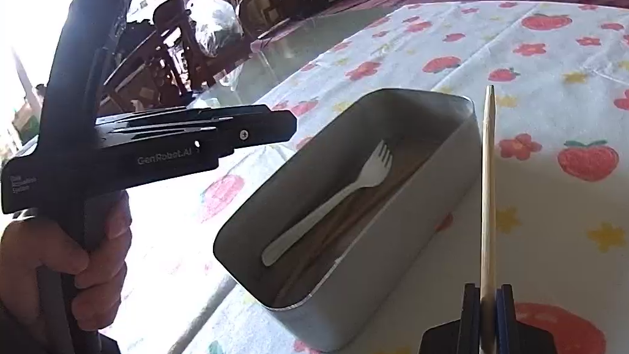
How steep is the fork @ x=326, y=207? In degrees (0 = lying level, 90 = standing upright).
4°
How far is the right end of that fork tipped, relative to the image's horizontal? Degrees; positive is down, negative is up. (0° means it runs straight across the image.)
-38
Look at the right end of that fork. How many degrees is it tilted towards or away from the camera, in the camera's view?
0°
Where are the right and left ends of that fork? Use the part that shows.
x=395, y=156 and x=261, y=261
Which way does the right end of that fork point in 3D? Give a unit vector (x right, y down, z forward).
(0.81, -0.58, 0.02)
